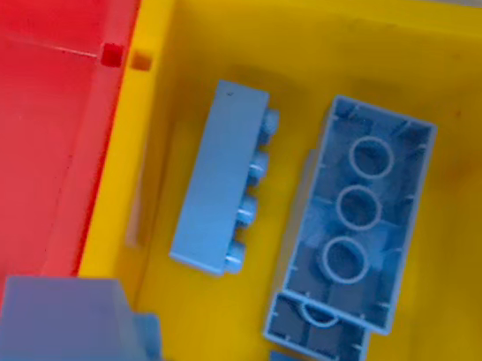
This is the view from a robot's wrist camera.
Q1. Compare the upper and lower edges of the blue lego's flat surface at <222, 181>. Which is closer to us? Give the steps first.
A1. Normal (right, down, forward): (0.04, -0.19, -0.98)
Result: The lower edge

